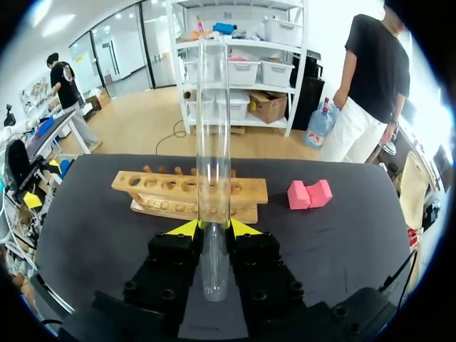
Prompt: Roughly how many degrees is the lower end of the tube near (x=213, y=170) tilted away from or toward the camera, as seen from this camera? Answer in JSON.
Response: {"direction": "away", "degrees": 4}

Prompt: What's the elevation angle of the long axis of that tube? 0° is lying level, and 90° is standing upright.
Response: 41 deg

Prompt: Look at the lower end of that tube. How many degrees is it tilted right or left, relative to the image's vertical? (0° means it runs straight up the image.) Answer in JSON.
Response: {"direction": "right", "degrees": 1}

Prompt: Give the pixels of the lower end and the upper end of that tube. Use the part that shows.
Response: (x=216, y=301) and (x=213, y=40)

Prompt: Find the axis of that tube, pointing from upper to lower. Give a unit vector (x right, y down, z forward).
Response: x=0.01, y=1.00, z=0.03

